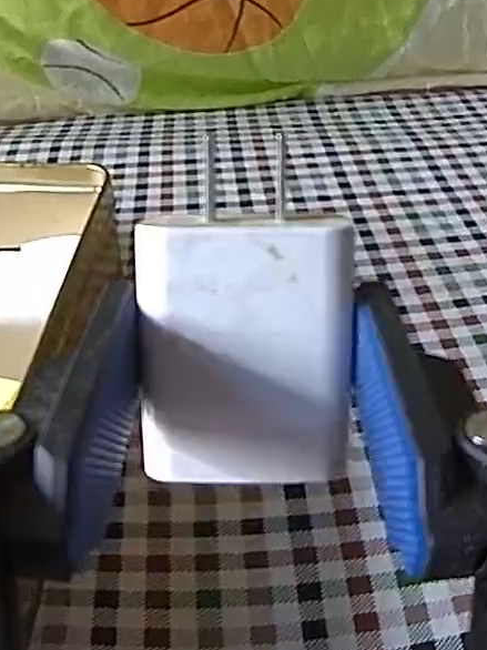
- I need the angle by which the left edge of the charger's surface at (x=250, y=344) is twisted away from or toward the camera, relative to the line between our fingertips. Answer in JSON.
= {"direction": "away", "degrees": 3}
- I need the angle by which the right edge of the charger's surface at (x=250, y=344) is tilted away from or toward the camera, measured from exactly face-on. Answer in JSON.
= {"direction": "toward", "degrees": 2}
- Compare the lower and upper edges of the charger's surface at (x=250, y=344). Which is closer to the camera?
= the upper edge
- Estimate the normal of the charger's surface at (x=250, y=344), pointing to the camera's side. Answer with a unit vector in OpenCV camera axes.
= x=-0.04, y=0.30, z=-0.95
